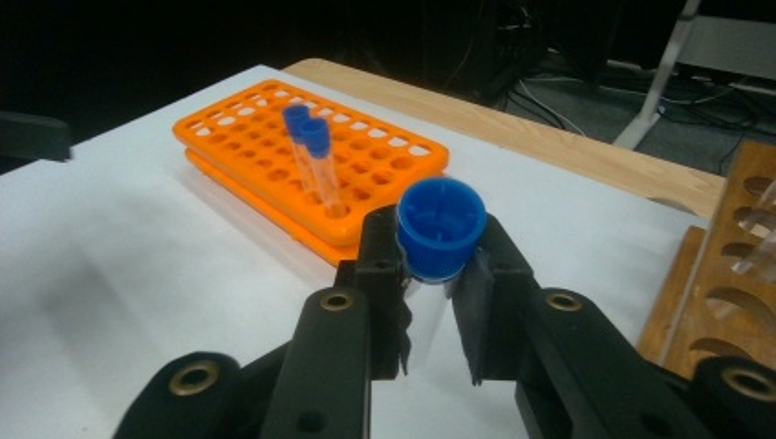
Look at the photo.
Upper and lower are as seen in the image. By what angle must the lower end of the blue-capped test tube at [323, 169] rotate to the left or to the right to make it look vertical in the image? turn it to the left by 14 deg
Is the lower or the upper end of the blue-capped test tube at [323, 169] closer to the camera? the upper end
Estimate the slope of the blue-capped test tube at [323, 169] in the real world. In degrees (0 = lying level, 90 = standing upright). 86 deg
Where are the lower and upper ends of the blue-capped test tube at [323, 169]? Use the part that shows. [335, 218] and [311, 118]
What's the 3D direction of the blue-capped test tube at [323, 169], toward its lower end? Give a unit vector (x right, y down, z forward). [0.07, 0.68, 0.73]
